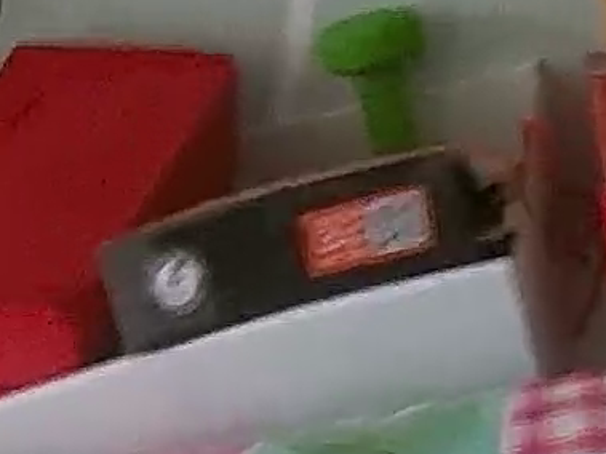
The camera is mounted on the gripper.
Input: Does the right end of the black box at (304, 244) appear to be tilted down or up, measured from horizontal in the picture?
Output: up
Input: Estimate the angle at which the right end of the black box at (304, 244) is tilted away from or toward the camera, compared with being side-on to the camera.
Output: toward the camera by 13 degrees
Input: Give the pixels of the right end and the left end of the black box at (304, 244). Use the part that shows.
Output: (502, 193) and (109, 307)
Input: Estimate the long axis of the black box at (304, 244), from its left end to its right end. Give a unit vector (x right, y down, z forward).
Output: [0.95, -0.25, -0.21]
